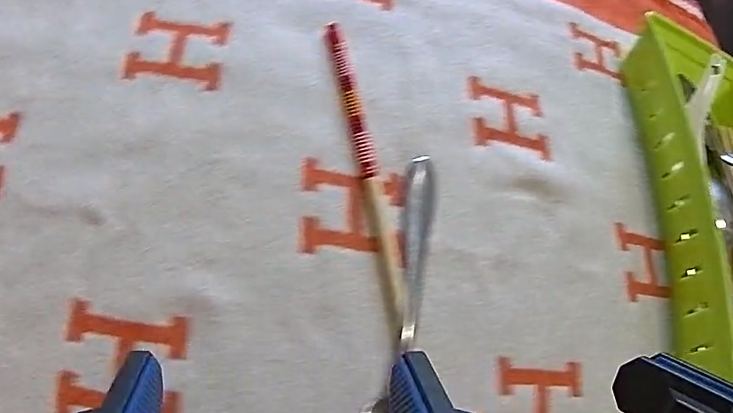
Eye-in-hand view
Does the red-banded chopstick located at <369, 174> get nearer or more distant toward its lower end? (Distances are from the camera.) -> Nearer
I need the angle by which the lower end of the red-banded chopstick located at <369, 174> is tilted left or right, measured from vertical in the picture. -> 13° right
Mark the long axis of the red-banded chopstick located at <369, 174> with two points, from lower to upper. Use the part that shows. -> <402, 326> and <330, 23>
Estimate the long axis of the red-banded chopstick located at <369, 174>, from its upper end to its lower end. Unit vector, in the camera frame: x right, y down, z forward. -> [0.20, 0.90, -0.38]
